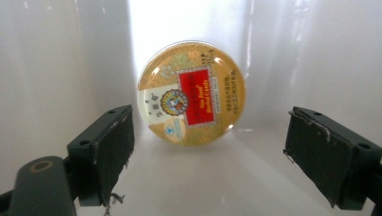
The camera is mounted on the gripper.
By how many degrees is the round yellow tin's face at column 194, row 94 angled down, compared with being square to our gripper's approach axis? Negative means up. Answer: 2
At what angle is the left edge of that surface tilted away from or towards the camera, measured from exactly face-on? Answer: Towards the camera by 5 deg
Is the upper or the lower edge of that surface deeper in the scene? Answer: The lower edge
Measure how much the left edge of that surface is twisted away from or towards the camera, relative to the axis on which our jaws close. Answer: Towards the camera by 4 deg
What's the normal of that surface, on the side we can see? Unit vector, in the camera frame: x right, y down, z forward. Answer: (0.07, 0.34, -0.94)
